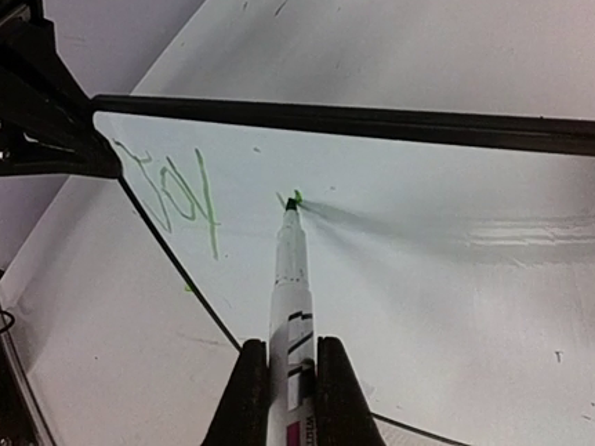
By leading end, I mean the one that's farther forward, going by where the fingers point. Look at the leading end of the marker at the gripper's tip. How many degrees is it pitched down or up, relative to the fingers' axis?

Down by 7°.

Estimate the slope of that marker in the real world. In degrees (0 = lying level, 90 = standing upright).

28°.

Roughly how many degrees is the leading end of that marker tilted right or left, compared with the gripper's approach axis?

0°.

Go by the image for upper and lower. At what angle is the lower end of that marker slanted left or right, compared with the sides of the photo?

0°.

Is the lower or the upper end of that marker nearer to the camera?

The lower end.

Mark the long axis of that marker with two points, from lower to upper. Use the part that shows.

x=291, y=445 and x=292, y=195

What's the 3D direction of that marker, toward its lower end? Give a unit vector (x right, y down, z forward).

(0.01, 0.53, -0.85)

